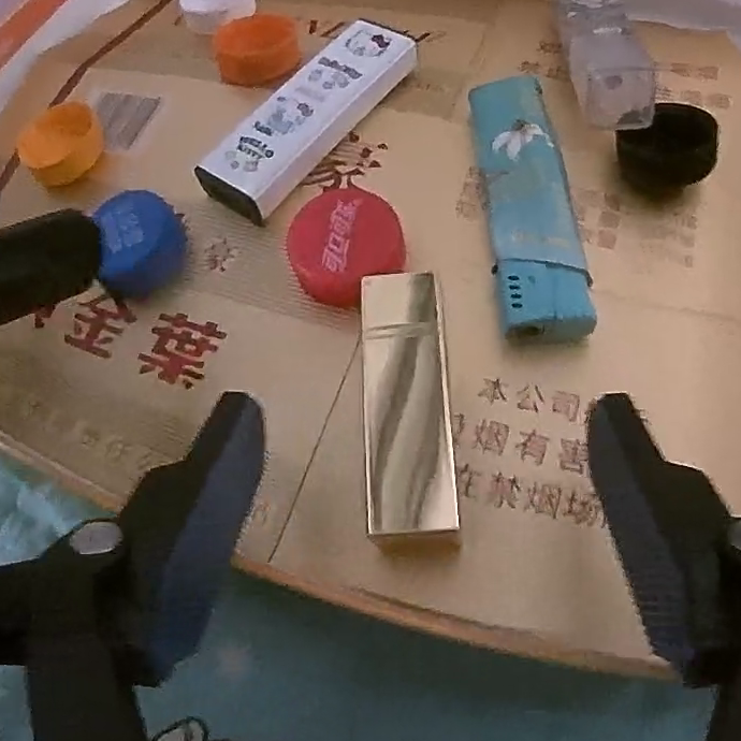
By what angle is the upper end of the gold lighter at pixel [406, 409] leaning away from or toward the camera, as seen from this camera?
23 degrees away

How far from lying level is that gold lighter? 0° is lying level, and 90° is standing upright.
1 degree

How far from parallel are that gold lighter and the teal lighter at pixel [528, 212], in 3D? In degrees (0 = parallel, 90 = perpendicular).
2 degrees

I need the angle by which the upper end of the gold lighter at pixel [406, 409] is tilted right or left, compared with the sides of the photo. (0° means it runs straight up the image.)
3 degrees left

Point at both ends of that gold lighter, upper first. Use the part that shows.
[398, 274] and [414, 543]

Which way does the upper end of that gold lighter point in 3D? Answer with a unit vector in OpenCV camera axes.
[-0.02, -0.90, 0.43]

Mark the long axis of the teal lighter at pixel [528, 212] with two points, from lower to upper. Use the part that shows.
[554, 345] and [499, 80]

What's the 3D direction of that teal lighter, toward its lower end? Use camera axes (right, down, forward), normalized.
[0.04, 0.92, -0.40]

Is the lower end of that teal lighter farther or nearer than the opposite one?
nearer

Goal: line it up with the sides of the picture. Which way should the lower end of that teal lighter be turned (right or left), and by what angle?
turn it 12 degrees left

